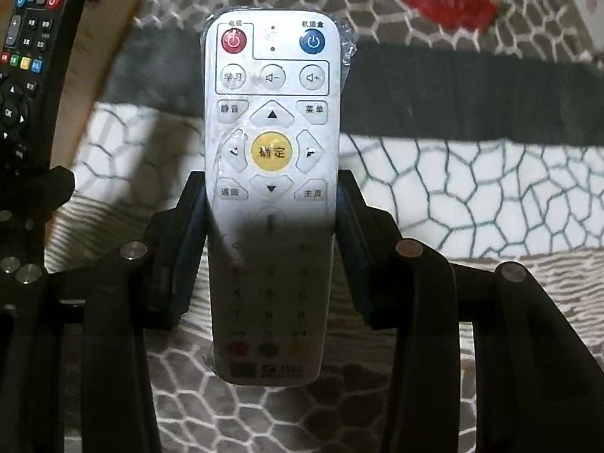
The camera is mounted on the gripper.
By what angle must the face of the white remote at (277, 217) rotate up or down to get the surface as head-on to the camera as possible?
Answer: Turn it up by 15 degrees.
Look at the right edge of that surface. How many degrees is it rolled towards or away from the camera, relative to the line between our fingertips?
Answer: Towards by 1 degree.
